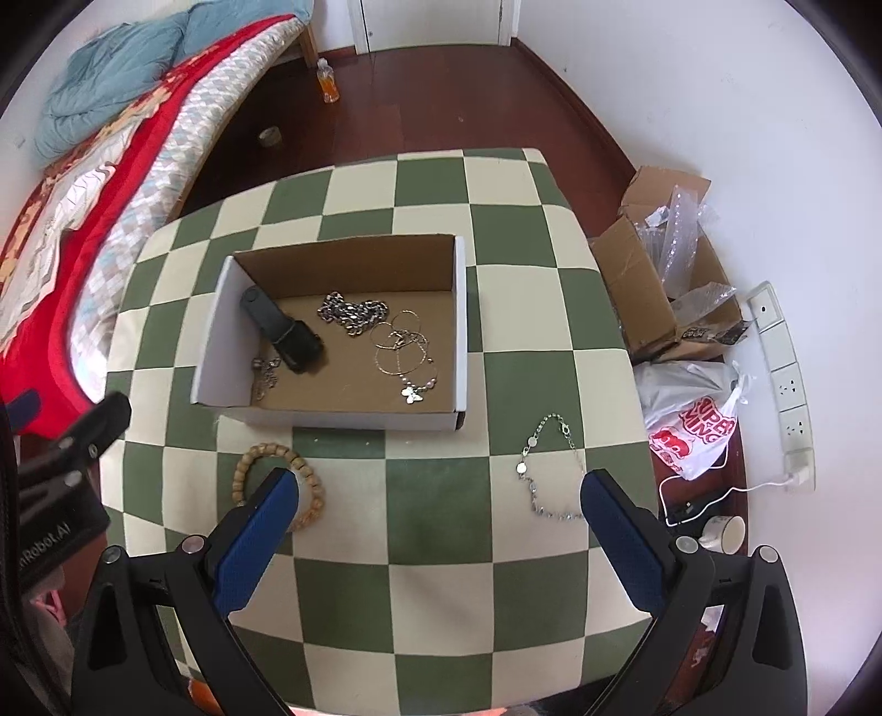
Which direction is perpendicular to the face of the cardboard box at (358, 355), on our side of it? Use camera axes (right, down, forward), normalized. x=-0.01, y=-0.32, z=-0.95
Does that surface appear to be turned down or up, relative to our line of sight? Up
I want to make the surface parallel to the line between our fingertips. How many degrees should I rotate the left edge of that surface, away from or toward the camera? Turn it toward the camera by 1°
